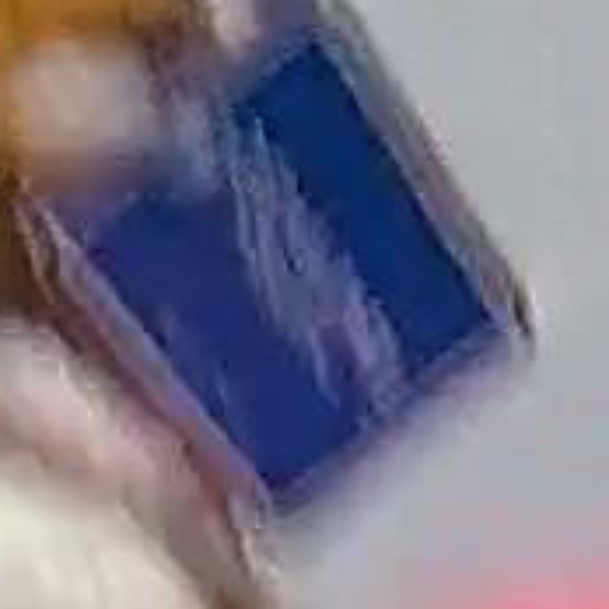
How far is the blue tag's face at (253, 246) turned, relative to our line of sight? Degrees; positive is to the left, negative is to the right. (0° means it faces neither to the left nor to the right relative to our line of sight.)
-38

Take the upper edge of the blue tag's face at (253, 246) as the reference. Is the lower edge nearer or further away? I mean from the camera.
further away

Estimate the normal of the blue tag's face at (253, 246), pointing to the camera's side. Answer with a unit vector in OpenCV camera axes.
[0.59, 0.40, -0.71]

